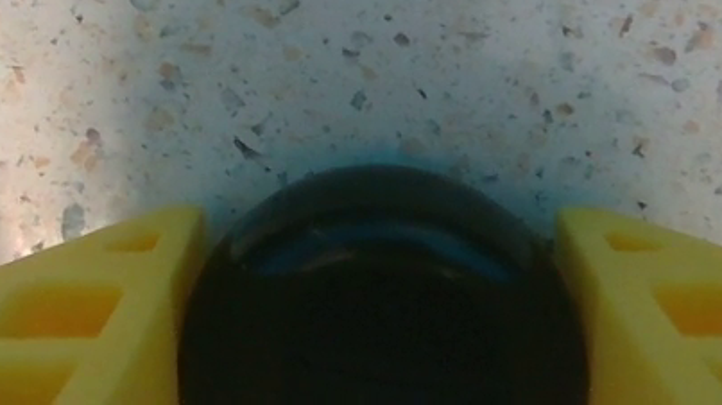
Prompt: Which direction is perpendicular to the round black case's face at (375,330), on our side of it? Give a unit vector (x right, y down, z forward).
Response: (-0.06, 0.30, -0.95)

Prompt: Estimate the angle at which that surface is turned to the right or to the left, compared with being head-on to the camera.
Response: To the left by 3°

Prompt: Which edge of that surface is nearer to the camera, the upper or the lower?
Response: The upper edge

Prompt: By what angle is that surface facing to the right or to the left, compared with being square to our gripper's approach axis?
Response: To the left by 2°

